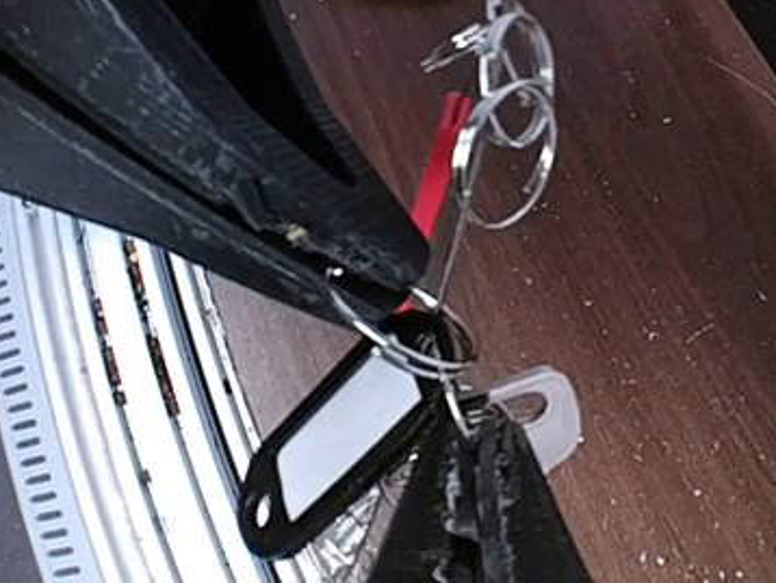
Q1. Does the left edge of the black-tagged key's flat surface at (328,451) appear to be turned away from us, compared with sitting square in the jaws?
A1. Yes

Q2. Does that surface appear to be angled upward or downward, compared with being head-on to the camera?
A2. Upward

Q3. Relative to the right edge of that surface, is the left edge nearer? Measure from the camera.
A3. No

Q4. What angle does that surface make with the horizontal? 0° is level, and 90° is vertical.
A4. 42 degrees

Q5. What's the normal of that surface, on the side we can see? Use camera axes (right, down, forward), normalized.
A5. [-0.67, -0.40, -0.62]

